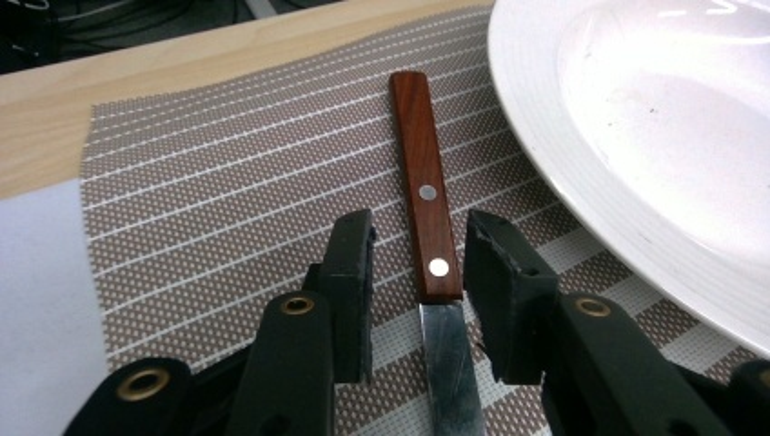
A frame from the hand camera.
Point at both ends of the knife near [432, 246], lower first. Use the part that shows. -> [457, 435] and [409, 70]
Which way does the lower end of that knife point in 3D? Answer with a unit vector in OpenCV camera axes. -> x=0.07, y=0.90, z=-0.43
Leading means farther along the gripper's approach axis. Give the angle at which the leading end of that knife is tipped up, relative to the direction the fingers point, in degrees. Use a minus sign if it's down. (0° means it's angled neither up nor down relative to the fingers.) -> 47
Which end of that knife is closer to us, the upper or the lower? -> Lower.
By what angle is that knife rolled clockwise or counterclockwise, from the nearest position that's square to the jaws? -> 6° counterclockwise.
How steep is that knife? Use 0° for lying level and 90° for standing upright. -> 4°.
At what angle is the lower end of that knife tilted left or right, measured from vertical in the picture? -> 8° right.
